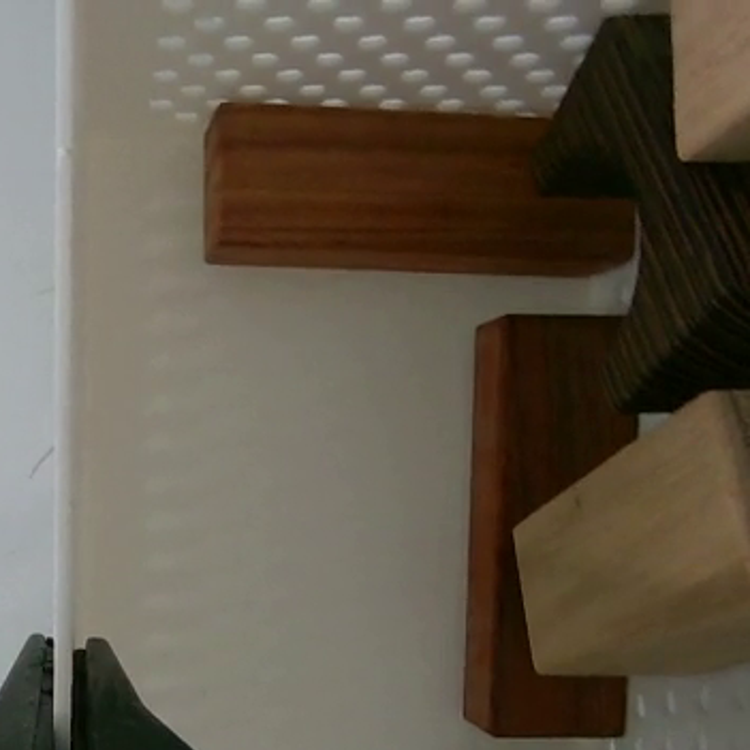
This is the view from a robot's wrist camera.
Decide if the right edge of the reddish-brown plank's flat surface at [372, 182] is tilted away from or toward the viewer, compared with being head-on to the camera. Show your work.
Normal (right, down, forward): [0.39, -0.05, -0.92]
Result: away
